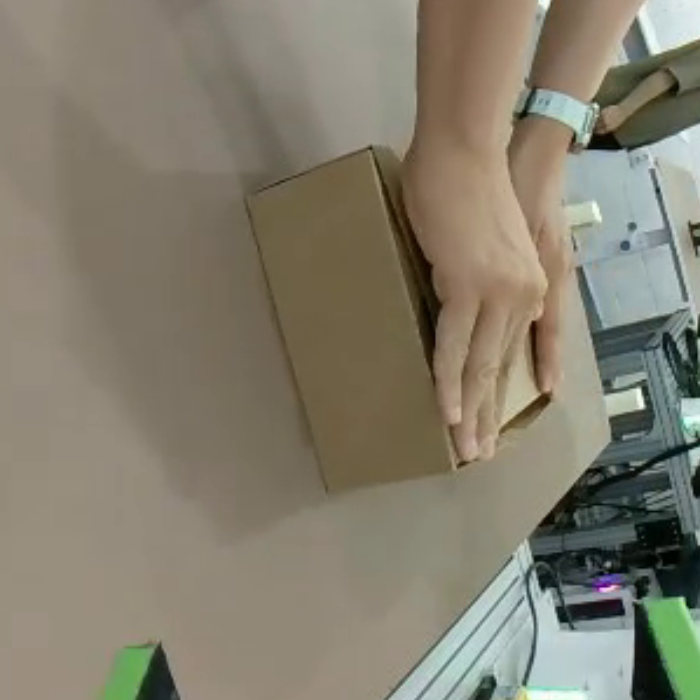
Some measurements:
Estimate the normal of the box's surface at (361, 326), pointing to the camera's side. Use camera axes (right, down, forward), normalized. [-0.47, 0.13, -0.87]
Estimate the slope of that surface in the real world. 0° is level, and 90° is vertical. 90°.
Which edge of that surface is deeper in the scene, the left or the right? Left.
